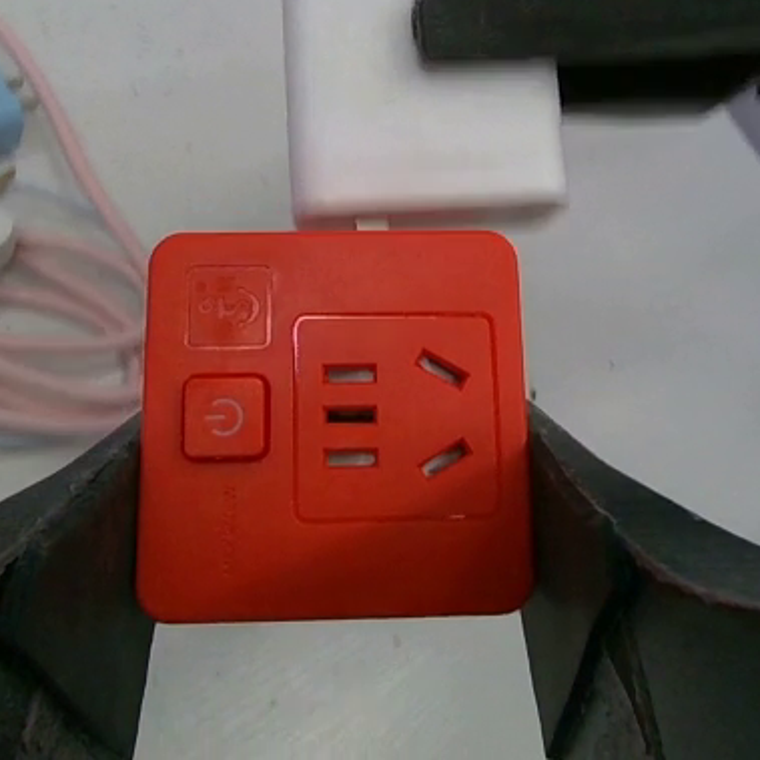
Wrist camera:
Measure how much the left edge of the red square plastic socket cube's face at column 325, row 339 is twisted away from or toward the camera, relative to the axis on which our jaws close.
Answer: 4 deg toward
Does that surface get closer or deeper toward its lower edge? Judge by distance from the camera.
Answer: closer
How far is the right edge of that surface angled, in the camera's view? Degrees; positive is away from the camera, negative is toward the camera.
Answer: 0
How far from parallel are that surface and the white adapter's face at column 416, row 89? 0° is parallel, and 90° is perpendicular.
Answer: 8 deg
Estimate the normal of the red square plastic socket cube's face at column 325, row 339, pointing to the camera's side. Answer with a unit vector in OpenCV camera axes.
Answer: [0.07, -0.15, -0.99]
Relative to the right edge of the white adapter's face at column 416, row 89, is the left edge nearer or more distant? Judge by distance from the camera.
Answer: nearer
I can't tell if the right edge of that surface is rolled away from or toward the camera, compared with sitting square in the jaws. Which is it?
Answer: away
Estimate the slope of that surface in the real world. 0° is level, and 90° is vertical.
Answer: 28 deg
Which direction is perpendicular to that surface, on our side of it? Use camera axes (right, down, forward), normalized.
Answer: [0.15, -0.03, -0.99]
